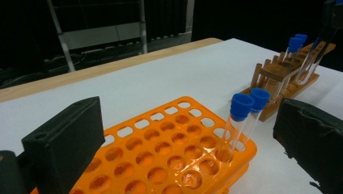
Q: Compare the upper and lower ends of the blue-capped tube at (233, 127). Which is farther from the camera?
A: Lower.
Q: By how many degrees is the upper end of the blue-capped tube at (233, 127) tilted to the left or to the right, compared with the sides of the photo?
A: 19 degrees right.
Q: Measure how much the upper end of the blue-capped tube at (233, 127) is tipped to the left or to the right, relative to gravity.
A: 0 degrees.
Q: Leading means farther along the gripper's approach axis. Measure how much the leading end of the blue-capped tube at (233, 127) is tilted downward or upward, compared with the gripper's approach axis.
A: 71 degrees down.
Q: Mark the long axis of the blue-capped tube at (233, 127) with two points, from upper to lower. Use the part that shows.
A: (244, 94) and (221, 161)
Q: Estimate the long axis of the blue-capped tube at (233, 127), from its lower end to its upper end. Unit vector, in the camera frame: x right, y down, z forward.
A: [0.02, -0.79, -0.61]
